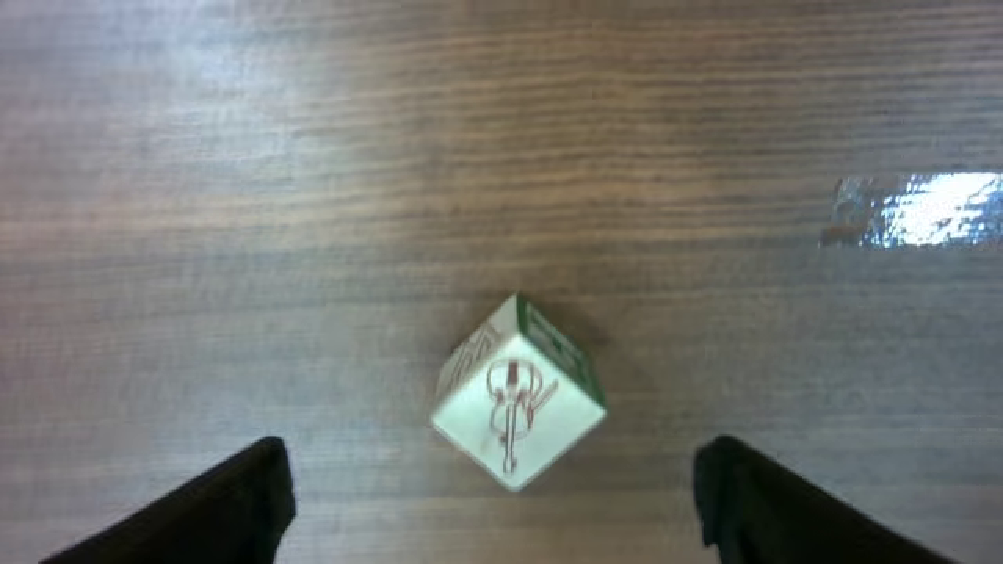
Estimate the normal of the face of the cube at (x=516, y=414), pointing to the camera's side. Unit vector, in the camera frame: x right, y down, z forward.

x=-0.02, y=0.32, z=-0.95

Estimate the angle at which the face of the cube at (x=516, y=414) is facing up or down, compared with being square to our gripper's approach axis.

7° up

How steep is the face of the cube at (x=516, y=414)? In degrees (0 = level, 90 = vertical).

3°

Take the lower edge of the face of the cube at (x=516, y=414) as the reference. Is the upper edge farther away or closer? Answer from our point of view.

closer

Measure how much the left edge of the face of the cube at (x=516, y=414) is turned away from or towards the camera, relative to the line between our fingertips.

1° away

